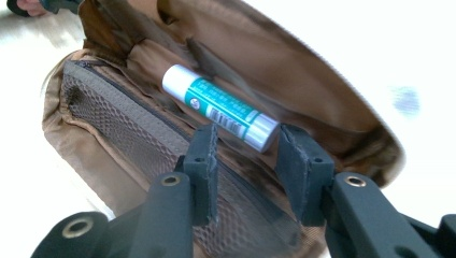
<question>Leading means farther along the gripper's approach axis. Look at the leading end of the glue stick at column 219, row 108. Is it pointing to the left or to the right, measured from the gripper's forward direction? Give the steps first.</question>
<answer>Ends: left column 165, row 73; right column 271, row 141
Axis, right to left (right, down, forward): [-0.74, -0.51, 0.45]
Fingers: [-0.01, -0.31, 0.95]
Result: To the left</answer>
